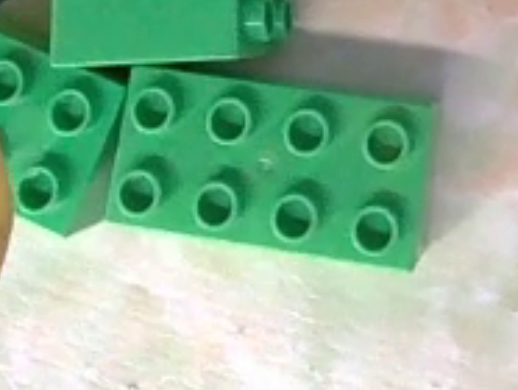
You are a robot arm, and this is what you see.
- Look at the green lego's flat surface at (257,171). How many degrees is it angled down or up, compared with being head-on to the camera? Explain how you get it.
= Normal (right, down, forward): [-0.26, 0.15, -0.95]
Result: Down by 8 degrees.
